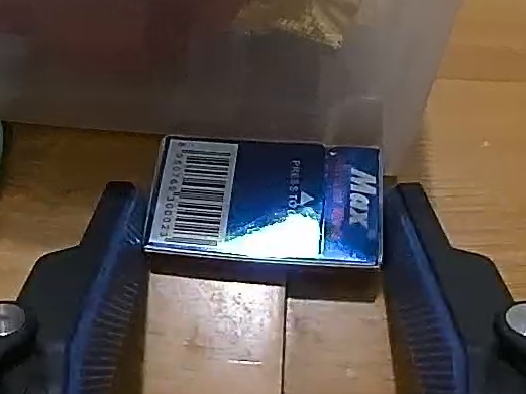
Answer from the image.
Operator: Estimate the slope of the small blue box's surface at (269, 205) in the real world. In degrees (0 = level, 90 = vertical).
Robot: 3 degrees
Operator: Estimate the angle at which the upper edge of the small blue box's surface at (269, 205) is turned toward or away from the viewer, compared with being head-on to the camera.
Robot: 24 degrees away
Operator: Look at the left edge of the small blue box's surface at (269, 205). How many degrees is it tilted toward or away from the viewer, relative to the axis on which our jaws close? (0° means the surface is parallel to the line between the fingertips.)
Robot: 2 degrees away
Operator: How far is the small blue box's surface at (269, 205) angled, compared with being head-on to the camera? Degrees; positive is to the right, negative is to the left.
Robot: -1
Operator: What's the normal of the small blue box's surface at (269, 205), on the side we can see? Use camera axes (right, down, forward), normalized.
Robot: x=-0.03, y=-0.42, z=-0.91
